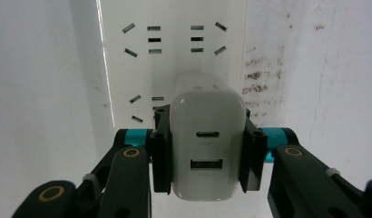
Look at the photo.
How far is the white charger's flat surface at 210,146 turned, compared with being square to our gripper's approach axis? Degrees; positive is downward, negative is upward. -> -2
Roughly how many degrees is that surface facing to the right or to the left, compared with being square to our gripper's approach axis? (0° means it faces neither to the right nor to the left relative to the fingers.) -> 2 degrees right
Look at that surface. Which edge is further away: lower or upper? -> lower
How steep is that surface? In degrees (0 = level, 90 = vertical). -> 5 degrees
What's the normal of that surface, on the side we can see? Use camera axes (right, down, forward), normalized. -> [0.06, 0.27, -0.96]
